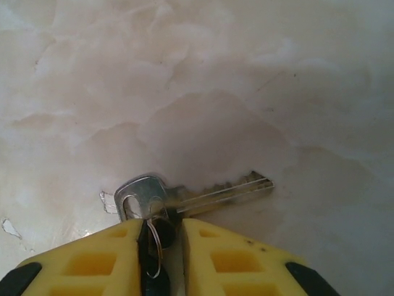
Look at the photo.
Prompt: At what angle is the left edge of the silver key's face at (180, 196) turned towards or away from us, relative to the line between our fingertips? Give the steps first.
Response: Normal (right, down, forward): [-0.21, 0.06, -0.98]
Line between the fingertips: [0.99, -0.01, 0.12]
Result: Away by 19 degrees.

